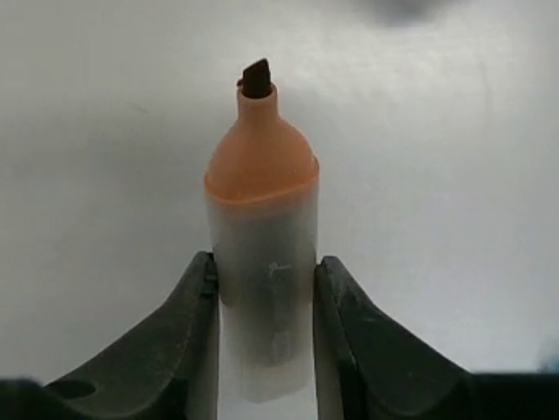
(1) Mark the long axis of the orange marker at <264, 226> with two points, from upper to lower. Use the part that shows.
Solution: <260, 60> and <269, 399>
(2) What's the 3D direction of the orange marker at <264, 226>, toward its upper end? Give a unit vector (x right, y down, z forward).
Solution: (-0.01, -0.86, -0.51)
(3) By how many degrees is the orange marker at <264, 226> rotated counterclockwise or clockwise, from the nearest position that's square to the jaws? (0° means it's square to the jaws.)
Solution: 0°
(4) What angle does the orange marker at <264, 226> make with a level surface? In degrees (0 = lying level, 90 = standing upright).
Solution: 21°
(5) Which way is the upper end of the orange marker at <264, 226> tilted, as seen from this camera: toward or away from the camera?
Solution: Toward
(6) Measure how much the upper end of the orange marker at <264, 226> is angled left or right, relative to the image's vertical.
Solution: Left by 1°
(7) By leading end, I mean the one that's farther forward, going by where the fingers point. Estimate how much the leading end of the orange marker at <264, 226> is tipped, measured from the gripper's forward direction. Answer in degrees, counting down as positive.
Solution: -69
